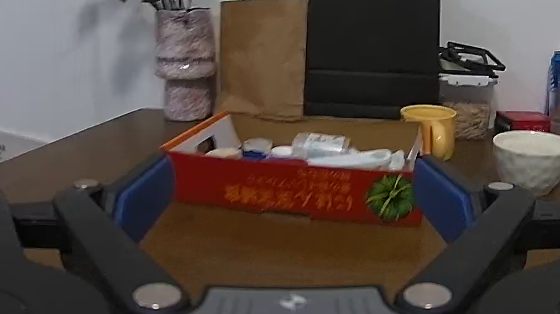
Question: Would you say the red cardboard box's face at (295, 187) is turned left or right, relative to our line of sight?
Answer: Left

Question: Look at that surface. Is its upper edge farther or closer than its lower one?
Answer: Closer

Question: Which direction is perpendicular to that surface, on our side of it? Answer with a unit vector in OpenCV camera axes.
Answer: (-0.26, 0.36, -0.90)

